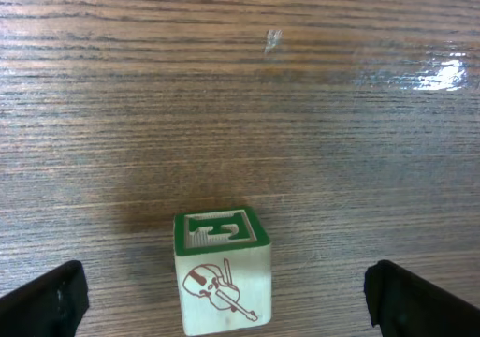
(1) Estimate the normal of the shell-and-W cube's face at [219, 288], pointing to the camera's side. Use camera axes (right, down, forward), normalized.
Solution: x=0.19, y=0.27, z=-0.94
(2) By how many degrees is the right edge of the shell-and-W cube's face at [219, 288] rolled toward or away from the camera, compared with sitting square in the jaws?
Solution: 10° away from the camera
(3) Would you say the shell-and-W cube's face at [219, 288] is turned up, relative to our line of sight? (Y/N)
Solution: N
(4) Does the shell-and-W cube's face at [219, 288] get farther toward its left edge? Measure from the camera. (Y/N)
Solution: N
